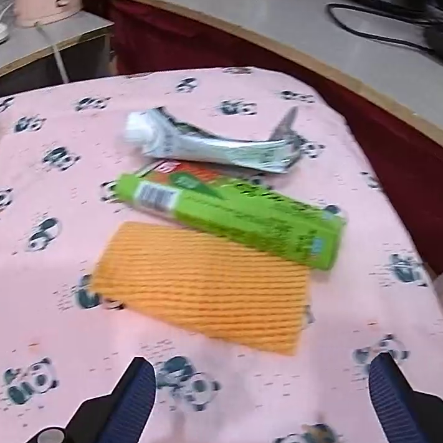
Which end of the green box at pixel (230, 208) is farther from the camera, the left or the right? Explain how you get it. Ends: right (340, 248); left (119, 171)
Axis, left to right (right, down, forward): x=0.89, y=0.32, z=-0.33
Result: left
